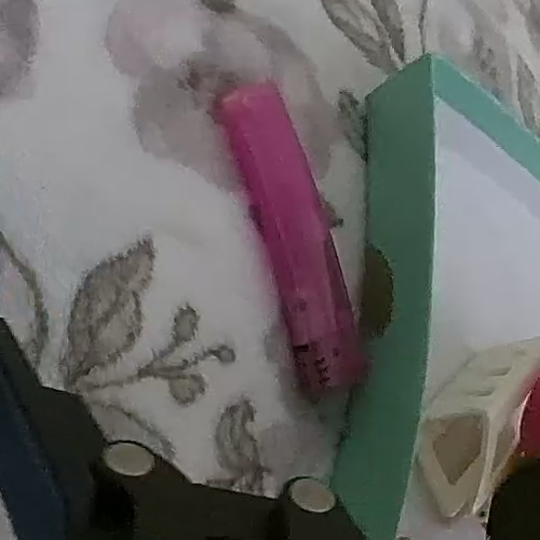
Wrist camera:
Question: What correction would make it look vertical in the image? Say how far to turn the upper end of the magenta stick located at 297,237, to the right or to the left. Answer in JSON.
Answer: {"turn": "right", "degrees": 17}

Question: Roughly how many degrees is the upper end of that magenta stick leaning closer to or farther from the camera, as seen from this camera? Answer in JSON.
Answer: {"direction": "closer", "degrees": 1}

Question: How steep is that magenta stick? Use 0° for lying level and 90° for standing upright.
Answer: 1°

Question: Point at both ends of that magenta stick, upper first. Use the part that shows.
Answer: 242,85 and 334,394

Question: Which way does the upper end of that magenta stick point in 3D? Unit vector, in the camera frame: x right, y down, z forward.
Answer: x=-0.31, y=-0.95, z=-0.04

